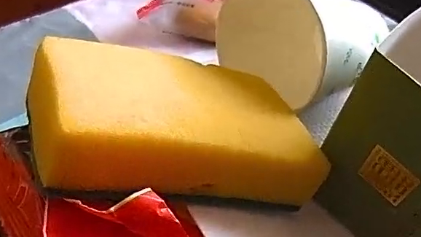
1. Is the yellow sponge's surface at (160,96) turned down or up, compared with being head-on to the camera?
Up
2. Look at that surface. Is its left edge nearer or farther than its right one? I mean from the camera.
Nearer
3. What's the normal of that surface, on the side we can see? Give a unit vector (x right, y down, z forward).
(0.42, -0.76, -0.49)
